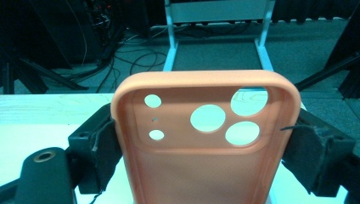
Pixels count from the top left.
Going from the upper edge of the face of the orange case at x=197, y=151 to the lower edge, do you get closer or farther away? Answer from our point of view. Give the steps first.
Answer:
Normal (right, down, forward): x=-0.03, y=0.42, z=-0.91
Result: Farther away
